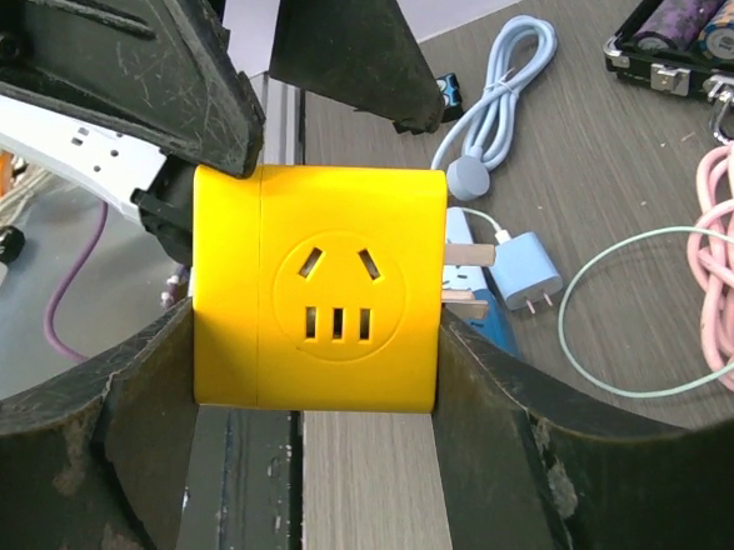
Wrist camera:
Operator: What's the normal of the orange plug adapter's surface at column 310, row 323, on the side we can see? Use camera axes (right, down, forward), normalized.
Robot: x=0.06, y=0.16, z=-0.99
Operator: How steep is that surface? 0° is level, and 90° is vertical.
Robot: 47°
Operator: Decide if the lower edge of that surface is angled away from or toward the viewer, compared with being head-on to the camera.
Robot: away
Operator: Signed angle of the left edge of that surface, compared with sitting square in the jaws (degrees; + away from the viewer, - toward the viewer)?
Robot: 1
